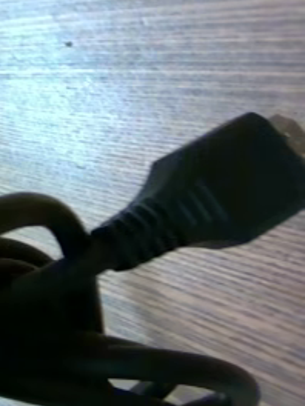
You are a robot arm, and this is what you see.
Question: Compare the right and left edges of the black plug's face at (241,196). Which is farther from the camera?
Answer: right

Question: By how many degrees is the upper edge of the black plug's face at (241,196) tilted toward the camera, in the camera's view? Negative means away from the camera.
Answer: -8

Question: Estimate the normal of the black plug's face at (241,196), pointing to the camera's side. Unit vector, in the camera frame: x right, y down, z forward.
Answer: x=0.34, y=-0.11, z=-0.94

